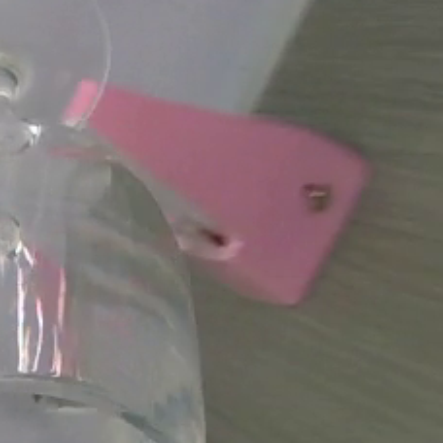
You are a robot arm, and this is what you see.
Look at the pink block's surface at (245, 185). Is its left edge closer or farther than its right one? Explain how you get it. Normal (right, down, forward): (0.56, 0.14, -0.82)
Result: closer
